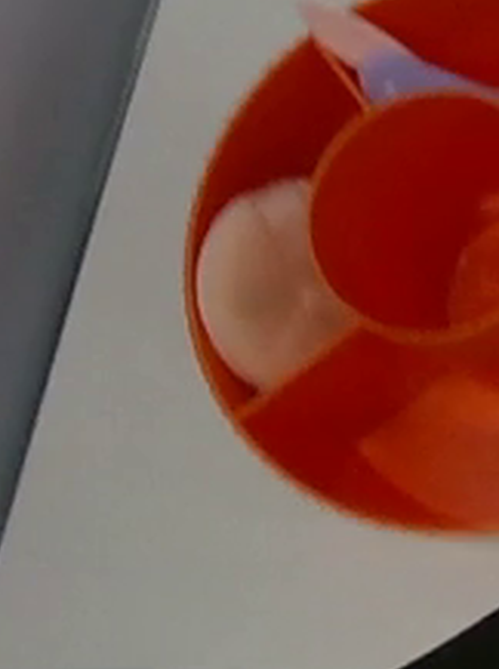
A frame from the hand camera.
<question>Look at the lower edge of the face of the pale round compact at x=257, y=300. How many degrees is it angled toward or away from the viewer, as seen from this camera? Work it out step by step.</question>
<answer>Normal (right, down, forward): (-0.21, -0.12, -0.97)
Result: Toward by 9 deg</answer>
